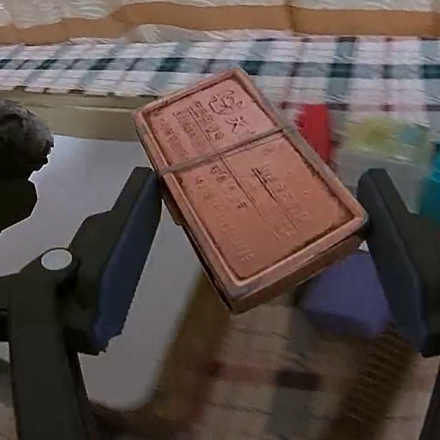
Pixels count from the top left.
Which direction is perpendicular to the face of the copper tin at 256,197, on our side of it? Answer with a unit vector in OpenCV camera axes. x=-0.13, y=-0.47, z=-0.88
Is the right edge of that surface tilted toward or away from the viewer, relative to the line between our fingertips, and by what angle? Toward by 4 degrees.
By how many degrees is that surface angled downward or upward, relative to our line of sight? Up by 31 degrees.
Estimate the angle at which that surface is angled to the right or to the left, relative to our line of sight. Left by 4 degrees.
